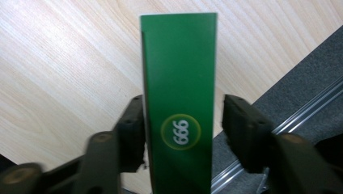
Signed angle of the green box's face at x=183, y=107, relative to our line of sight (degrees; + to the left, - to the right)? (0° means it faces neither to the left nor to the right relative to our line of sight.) -4
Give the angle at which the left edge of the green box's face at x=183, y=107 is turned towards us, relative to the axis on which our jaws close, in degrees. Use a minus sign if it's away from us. 0
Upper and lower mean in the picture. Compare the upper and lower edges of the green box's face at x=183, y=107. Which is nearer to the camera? Upper.
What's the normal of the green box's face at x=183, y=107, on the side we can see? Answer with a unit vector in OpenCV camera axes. x=0.01, y=0.29, z=-0.96
